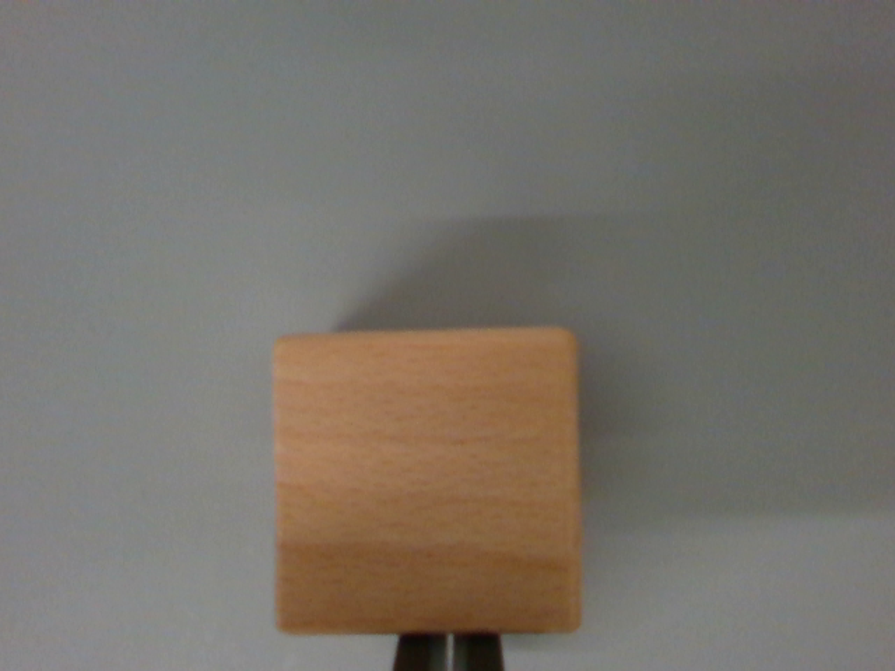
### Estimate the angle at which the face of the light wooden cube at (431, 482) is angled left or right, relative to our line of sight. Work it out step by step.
Normal (right, down, forward): [-0.02, 0.02, -1.00]
Result: 3° left.

